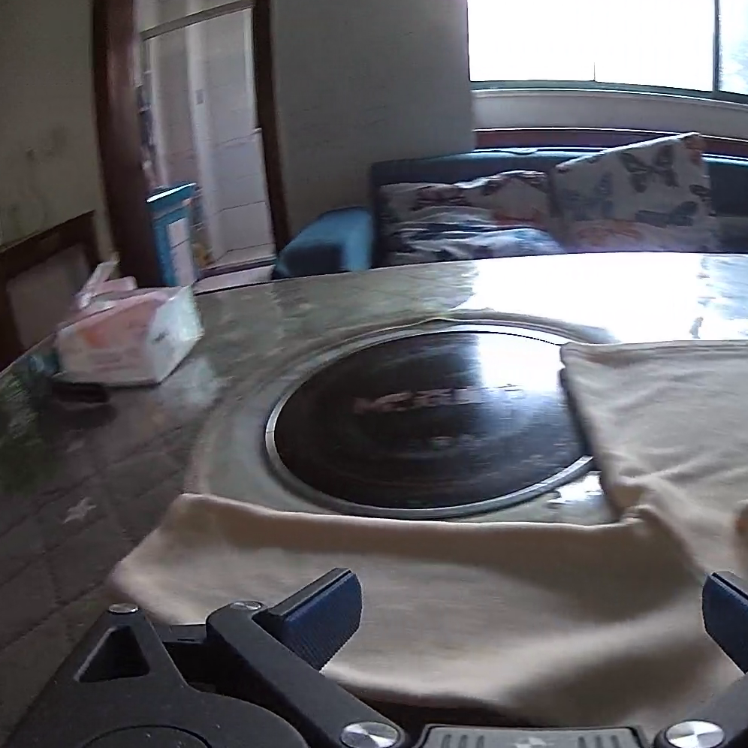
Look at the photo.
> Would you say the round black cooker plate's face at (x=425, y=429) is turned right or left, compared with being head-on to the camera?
left
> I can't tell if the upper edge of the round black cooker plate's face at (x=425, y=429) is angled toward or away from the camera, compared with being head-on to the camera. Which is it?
away from the camera
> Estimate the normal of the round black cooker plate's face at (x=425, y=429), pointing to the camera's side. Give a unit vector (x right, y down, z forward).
(-0.15, -0.90, -0.42)
